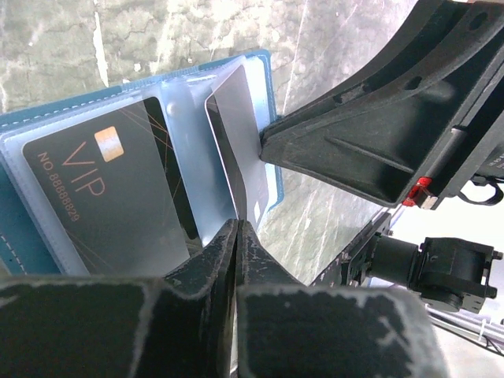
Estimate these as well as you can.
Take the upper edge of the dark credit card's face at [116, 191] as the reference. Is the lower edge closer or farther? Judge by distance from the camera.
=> farther
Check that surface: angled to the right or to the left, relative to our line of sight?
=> right
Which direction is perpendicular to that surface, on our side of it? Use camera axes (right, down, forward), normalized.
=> x=0.81, y=0.17, z=-0.56
